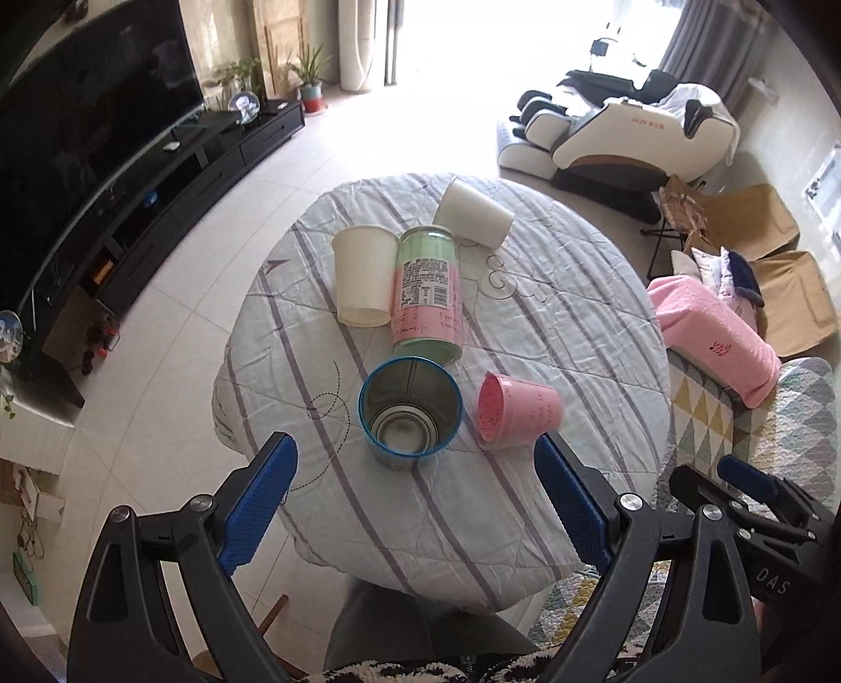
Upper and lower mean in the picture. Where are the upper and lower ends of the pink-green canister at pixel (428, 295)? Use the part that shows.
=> (429, 225) and (427, 364)
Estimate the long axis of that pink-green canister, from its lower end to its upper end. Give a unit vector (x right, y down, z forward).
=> [0.03, -0.92, 0.38]
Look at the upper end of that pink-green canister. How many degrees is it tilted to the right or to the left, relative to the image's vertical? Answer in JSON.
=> {"direction": "right", "degrees": 1}
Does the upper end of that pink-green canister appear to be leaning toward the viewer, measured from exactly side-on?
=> No.
